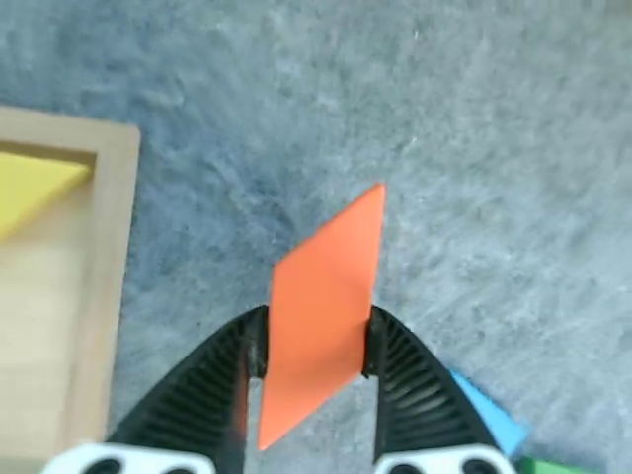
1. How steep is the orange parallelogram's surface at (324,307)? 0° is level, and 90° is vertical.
12°
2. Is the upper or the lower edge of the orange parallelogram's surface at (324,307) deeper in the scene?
Lower
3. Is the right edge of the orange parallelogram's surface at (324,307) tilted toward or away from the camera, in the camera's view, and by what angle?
Away by 3°
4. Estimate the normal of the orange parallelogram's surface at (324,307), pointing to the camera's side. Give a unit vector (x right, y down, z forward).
(0.04, 0.18, -0.98)
